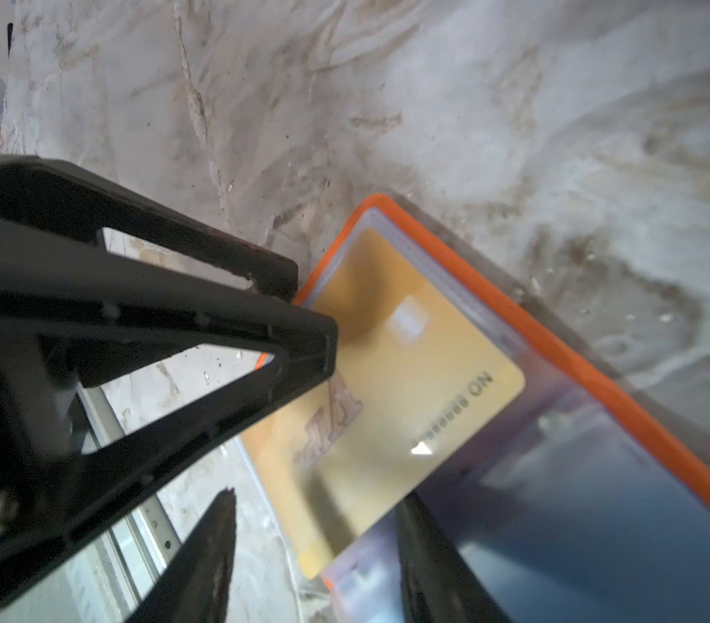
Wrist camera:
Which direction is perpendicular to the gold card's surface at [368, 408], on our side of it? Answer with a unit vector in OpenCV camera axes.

x=-0.51, y=-0.08, z=-0.85

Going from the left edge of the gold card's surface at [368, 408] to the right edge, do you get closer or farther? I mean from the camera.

Closer.

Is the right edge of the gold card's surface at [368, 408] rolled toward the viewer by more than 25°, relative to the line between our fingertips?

Yep.

